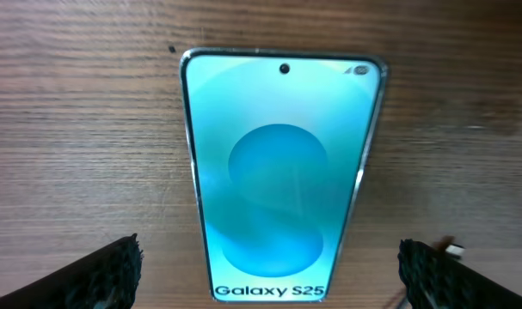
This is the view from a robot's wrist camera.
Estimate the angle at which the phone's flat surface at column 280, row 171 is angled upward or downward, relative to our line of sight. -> 36° downward
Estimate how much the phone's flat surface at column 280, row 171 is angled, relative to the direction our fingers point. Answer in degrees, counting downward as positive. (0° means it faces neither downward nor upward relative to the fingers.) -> 6
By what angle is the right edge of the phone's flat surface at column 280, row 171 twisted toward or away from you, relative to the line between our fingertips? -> 3° away from me
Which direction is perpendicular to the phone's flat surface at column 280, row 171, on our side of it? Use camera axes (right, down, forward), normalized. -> [0.00, 0.53, -0.85]
